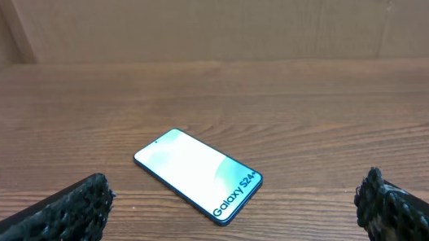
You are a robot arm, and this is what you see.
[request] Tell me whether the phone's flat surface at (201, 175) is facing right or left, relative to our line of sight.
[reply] Left
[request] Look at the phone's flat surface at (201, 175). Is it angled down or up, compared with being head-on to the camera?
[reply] Up
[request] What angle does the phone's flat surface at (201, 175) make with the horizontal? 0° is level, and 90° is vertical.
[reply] 2 deg
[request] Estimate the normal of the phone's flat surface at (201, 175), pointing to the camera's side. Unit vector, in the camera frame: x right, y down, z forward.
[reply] (-0.11, -0.80, -0.59)
